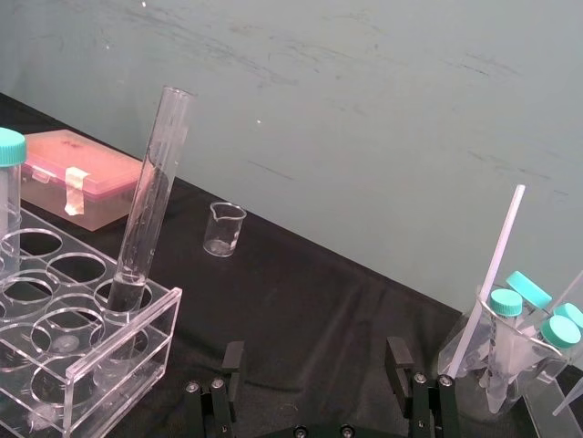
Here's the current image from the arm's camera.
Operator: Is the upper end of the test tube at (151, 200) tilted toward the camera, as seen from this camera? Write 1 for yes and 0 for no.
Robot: 1
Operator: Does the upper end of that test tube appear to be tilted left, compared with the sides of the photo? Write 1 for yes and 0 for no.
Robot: 0
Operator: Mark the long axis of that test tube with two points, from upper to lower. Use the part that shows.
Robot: (181, 90) and (120, 312)
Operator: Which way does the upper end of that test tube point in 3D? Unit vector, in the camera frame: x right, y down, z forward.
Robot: (0.33, -0.93, -0.16)
